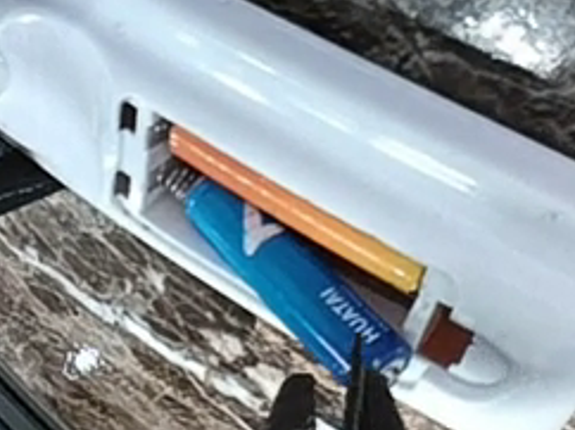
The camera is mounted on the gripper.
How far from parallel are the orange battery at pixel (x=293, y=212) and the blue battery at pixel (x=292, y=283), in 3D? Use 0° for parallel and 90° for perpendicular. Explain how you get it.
Ends: right (x=420, y=284); left (x=168, y=136)
Axis, left to right (right, down, forward): (0.82, 0.49, -0.30)
Other ends: right (x=393, y=377); left (x=193, y=187)
Other axis, left to right: (0.68, 0.64, -0.35)
Result: 12 deg
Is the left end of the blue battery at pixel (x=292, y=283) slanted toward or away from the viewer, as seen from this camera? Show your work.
Ends: left (x=193, y=187); right (x=393, y=377)
Axis, right to left (right, down, forward): (-0.68, -0.64, 0.35)
Result: away
